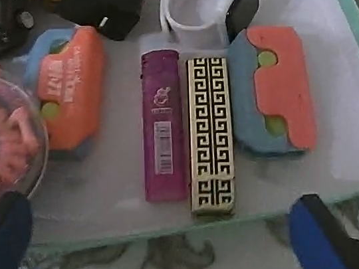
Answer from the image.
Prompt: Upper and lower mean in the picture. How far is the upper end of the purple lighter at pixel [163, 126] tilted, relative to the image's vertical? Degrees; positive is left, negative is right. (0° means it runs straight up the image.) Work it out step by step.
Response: Ends: upper [158, 50]; lower [168, 202]
Result: 4

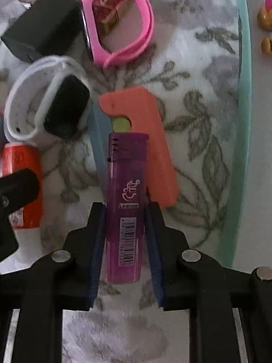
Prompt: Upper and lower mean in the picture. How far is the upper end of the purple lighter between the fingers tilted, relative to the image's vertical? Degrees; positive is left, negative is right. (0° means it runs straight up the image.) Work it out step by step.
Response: Ends: upper [127, 132]; lower [123, 283]
Result: -2

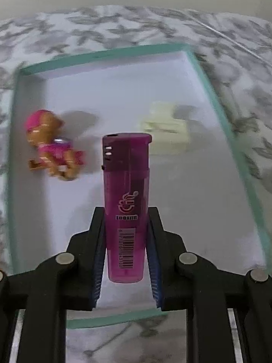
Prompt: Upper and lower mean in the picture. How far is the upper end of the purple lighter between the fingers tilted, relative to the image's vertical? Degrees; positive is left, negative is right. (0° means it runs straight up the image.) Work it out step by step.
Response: Ends: upper [125, 132]; lower [125, 283]
Result: 0

